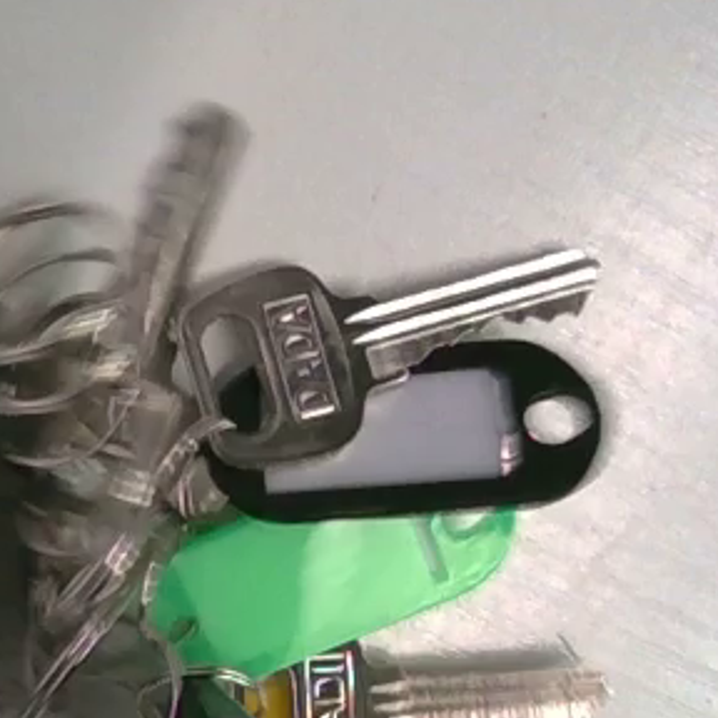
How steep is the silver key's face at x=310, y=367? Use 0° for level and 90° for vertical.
15 degrees.

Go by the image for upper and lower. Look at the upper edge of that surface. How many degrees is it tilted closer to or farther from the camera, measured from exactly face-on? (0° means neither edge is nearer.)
Farther by 8 degrees.

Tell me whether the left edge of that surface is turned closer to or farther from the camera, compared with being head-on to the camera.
Closer.

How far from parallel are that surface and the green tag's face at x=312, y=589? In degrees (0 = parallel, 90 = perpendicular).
17 degrees.

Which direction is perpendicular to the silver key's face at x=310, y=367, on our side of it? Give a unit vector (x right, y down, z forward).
x=0.29, y=-0.15, z=-0.94

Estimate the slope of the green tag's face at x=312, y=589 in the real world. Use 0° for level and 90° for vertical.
3 degrees.

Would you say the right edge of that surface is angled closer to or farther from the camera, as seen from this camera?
Farther.

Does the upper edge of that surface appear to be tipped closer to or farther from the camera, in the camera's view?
Closer.

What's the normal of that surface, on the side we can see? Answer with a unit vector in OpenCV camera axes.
x=0.33, y=0.14, z=-0.94

